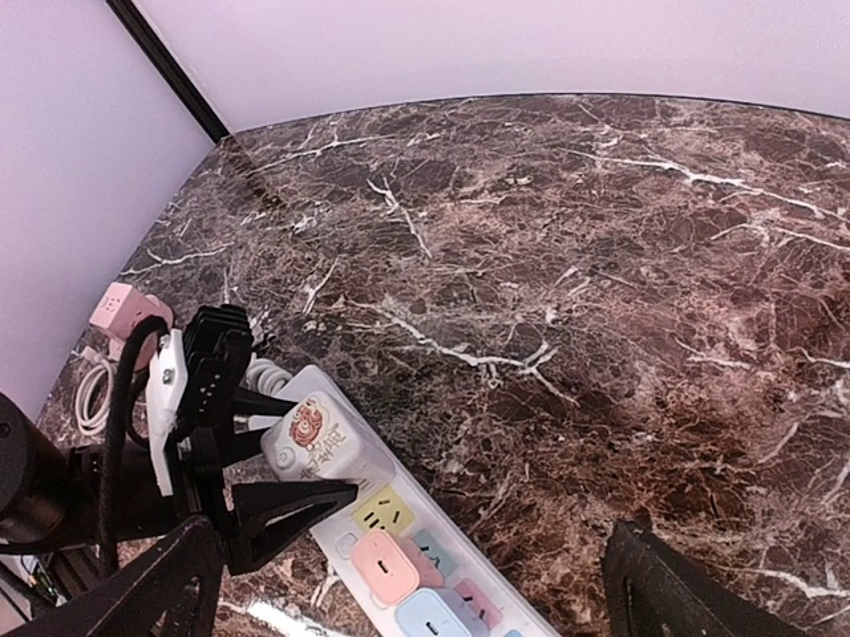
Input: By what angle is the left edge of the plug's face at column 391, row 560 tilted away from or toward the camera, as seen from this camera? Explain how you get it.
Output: Normal (right, down, forward): x=-0.37, y=-0.55, z=-0.75
Result: Away from the camera by 25°.
